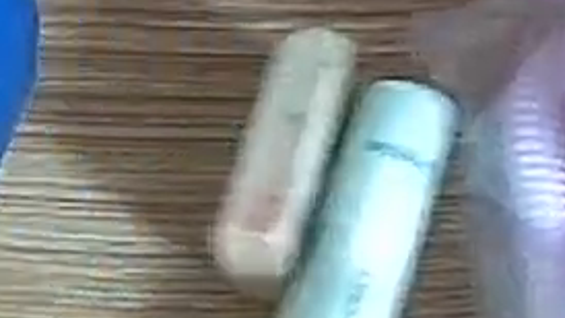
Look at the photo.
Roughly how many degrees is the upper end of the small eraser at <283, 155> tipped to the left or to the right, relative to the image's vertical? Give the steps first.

Ends: upper <324, 27>; lower <243, 282>
Result: Right by 18°.

